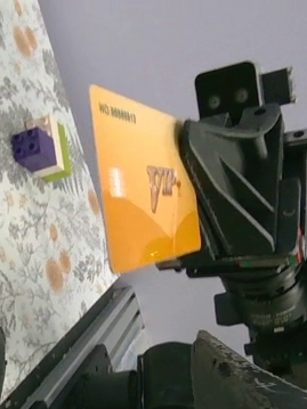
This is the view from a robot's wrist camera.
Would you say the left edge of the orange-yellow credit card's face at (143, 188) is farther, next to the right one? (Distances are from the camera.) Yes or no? no
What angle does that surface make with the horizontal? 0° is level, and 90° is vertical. 17 deg
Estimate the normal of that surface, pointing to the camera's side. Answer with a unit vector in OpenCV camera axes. x=0.89, y=-0.10, z=-0.45
